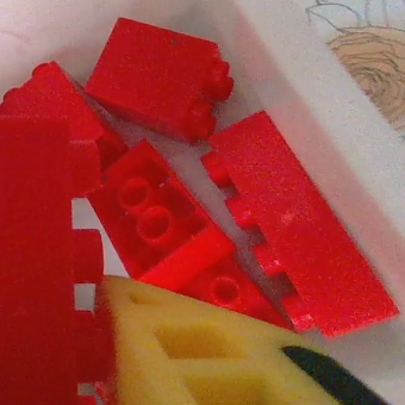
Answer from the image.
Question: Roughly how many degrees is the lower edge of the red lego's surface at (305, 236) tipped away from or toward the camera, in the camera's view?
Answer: Toward the camera by 1°

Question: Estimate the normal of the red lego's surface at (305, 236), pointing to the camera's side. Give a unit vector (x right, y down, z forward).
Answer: (-0.16, -0.08, -0.98)

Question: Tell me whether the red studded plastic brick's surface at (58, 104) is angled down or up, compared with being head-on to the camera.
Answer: Up

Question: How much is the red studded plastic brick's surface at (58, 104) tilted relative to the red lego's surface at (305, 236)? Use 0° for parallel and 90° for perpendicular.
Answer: 8°

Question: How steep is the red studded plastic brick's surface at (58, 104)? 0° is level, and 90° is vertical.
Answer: 6°

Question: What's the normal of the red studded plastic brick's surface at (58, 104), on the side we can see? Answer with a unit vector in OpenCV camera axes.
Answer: (-0.04, -0.15, -0.99)

